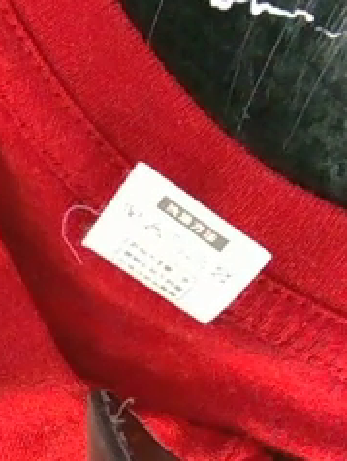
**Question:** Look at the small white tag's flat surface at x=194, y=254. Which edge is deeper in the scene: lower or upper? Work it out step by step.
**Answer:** Normal (right, down, forward): [-0.17, 0.58, -0.80]
Result: the lower edge

